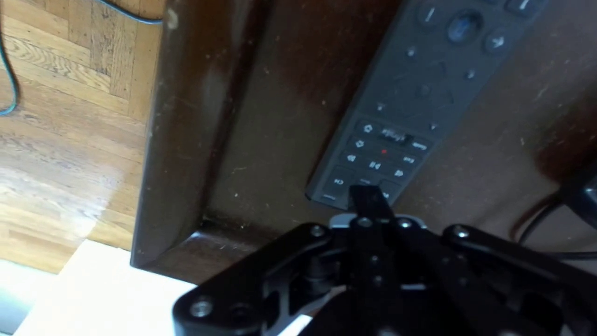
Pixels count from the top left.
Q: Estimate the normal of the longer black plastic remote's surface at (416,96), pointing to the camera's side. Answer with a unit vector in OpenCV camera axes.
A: (-0.06, 0.63, -0.77)
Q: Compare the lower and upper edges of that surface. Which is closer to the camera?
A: The upper edge
